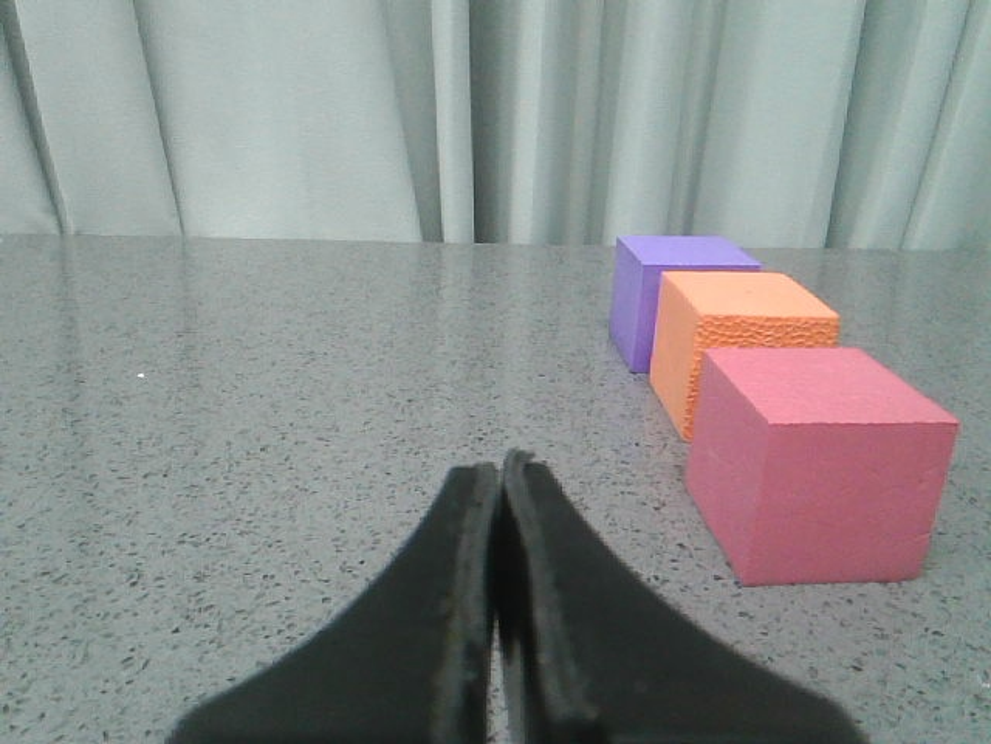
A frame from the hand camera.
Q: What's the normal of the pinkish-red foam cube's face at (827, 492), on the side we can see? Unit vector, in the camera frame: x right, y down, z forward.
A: [0.06, 0.40, -0.91]
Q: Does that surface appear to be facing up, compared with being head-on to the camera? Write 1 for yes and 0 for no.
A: 0
